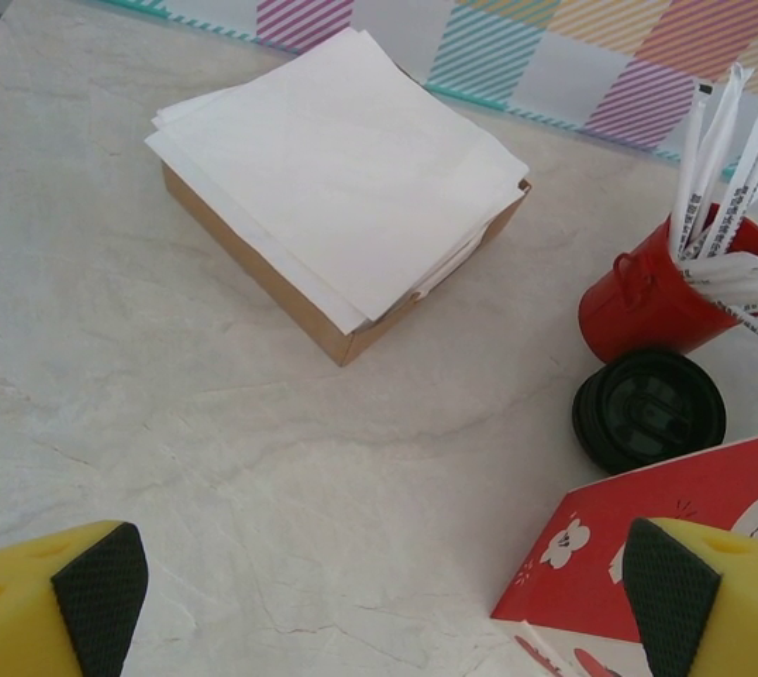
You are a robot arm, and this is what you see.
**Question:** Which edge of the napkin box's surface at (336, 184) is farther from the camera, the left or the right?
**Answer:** right

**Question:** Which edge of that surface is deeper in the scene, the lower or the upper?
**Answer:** upper

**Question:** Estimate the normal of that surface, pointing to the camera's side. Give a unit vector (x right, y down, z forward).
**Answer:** [0.22, -0.41, -0.89]

